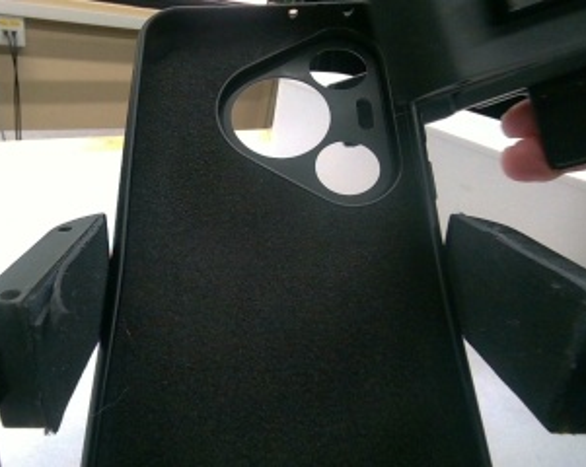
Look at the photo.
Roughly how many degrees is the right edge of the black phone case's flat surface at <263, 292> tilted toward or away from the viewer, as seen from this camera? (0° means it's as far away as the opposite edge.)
away from the viewer by 6°

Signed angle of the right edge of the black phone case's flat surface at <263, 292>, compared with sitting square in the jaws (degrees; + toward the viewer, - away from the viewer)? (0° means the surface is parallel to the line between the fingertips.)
-1

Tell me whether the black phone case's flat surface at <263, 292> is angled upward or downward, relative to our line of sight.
upward

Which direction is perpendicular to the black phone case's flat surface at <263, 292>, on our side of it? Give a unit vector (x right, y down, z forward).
(0.15, -0.40, -0.90)

